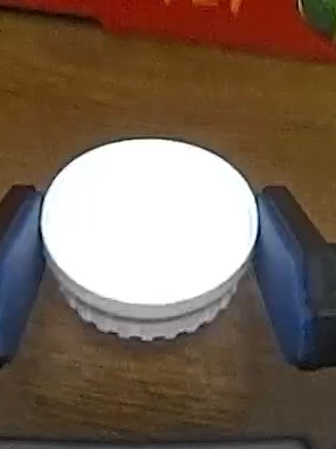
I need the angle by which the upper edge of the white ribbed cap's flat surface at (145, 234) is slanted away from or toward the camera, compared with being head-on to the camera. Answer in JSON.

{"direction": "away", "degrees": 39}

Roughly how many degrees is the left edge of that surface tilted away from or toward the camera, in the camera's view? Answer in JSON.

{"direction": "toward", "degrees": 3}

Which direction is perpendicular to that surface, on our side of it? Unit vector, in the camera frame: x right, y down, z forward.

[0.06, -0.64, -0.76]

